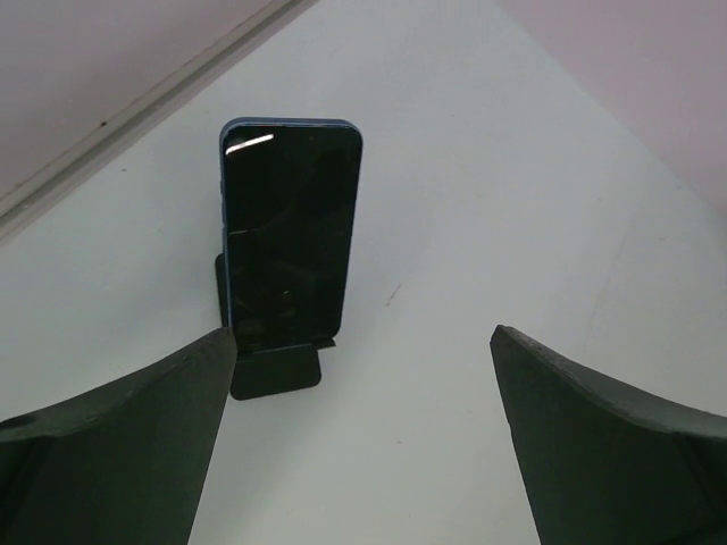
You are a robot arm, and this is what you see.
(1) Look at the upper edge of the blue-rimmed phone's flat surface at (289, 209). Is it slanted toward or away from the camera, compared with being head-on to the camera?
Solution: Toward
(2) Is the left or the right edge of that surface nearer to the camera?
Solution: Left
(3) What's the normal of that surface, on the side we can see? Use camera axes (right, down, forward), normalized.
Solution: (0.32, 0.61, -0.72)
